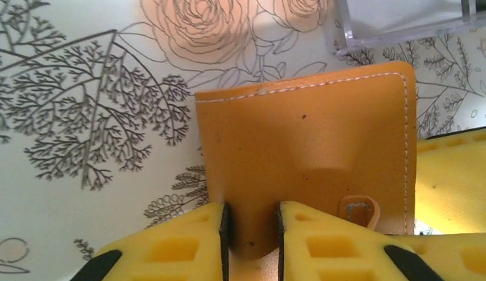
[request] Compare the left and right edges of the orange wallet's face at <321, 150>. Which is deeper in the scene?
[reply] right
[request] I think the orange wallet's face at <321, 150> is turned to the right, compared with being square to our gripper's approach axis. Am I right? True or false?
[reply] true
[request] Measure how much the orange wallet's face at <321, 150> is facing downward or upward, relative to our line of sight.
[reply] 20 degrees down
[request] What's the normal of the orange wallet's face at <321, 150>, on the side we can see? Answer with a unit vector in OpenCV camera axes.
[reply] (0.17, 0.29, -0.94)
